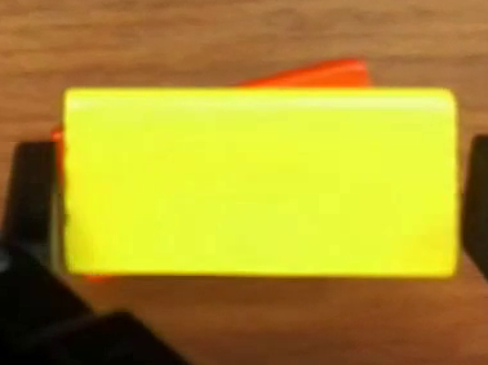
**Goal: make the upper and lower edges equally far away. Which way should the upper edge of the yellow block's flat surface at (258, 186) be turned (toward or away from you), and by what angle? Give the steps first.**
Normal (right, down, forward): [0.06, 0.09, -0.99]
Result: turn it away from me by 5°

